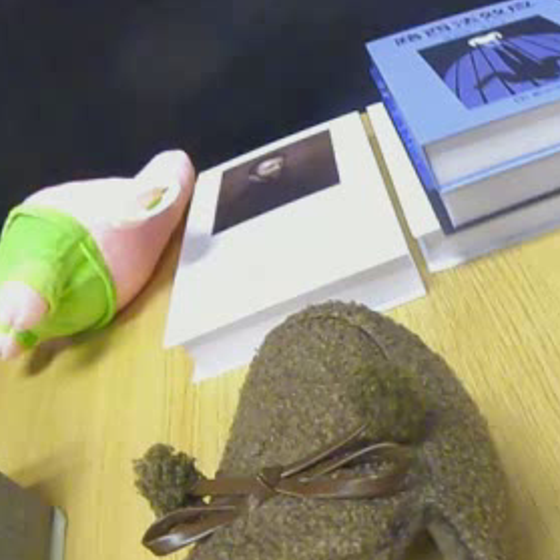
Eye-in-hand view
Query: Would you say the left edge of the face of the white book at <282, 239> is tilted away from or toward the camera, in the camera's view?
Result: Away.
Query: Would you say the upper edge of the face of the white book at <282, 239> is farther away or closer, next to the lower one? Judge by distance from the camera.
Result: Farther away.
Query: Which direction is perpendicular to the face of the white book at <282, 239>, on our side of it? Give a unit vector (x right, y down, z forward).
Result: x=-0.44, y=-0.72, z=-0.54
